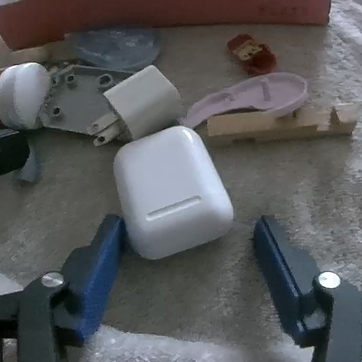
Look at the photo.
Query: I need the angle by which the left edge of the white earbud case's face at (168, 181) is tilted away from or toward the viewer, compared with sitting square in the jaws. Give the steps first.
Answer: Normal (right, down, forward): (-0.18, -0.45, -0.88)
Line between the fingertips: (1.00, 0.00, -0.02)
Result: 9° away from the viewer
